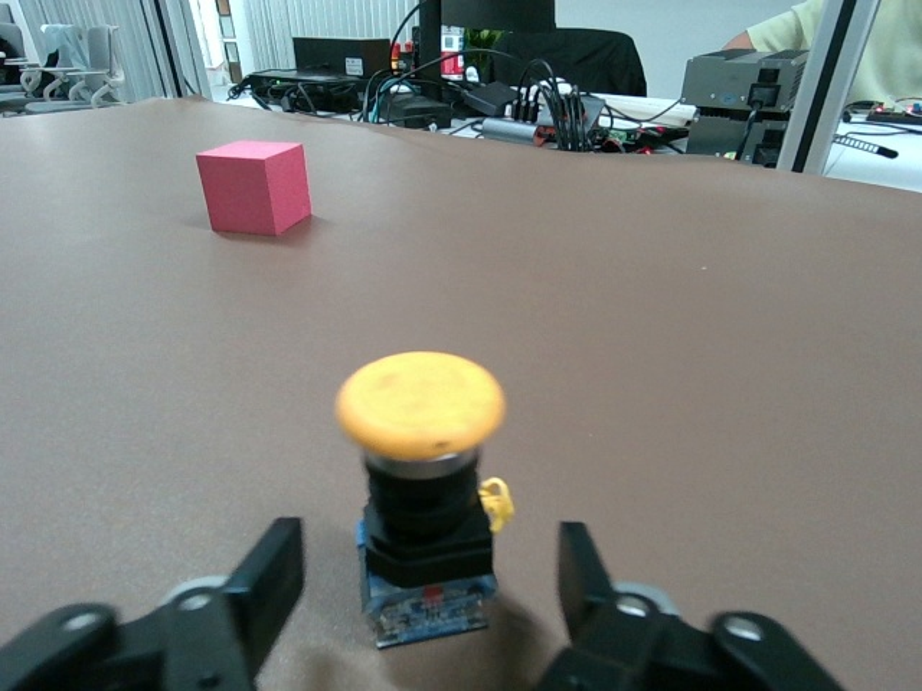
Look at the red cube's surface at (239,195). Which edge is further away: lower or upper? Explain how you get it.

Normal (right, down, forward): (-0.24, 0.50, -0.83)
Result: Lower.

